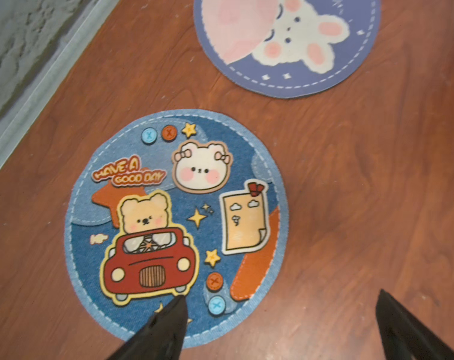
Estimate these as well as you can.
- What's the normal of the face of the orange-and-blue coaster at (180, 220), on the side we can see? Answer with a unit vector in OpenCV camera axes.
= x=-0.26, y=-0.17, z=-0.95
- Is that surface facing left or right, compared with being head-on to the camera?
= Left
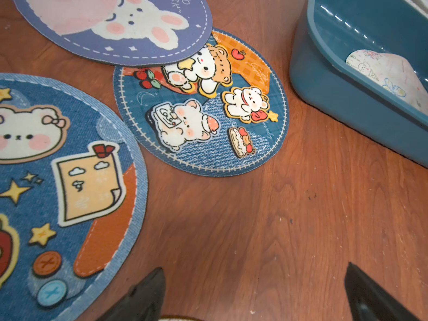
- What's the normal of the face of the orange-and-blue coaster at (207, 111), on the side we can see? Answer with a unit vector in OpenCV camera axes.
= x=0.13, y=-0.37, z=-0.92
